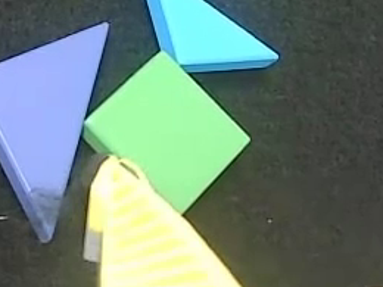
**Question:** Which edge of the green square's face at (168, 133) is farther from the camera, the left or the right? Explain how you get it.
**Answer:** Normal (right, down, forward): x=0.50, y=-0.26, z=-0.83
Result: the right edge

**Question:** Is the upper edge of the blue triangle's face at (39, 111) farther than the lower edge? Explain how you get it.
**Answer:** Normal (right, down, forward): x=0.49, y=-0.24, z=-0.84
Result: yes

